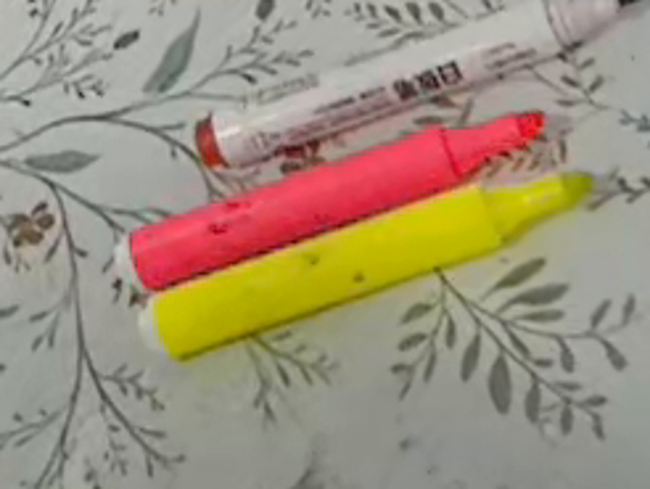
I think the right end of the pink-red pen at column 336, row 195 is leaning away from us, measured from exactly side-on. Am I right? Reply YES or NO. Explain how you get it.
Ends: right column 546, row 121; left column 130, row 267
Axis, left to right (right, down, forward): x=0.93, y=-0.31, z=-0.21
Result: NO
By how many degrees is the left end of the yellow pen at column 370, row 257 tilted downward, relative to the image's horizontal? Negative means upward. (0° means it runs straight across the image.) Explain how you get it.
Ends: left column 152, row 332; right column 593, row 179
Result: 19
